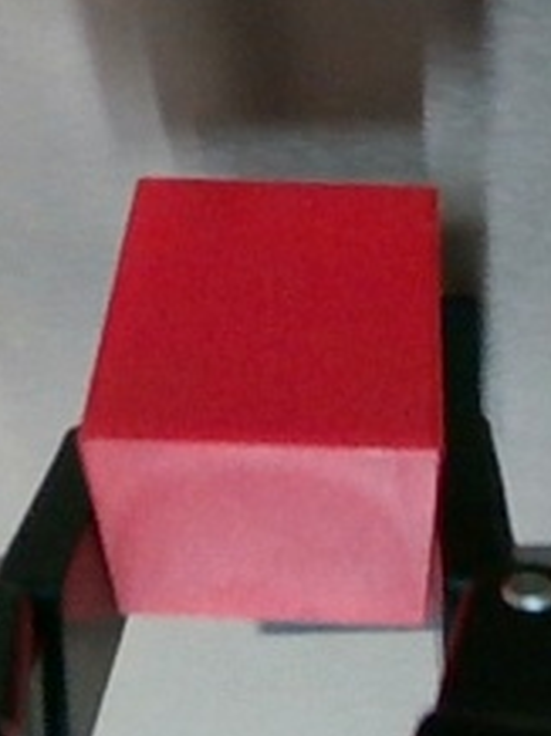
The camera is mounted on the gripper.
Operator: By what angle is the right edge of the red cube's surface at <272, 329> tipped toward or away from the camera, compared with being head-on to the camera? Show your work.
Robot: Normal (right, down, forward): x=-0.04, y=-0.59, z=-0.81
Result: 3 degrees toward the camera
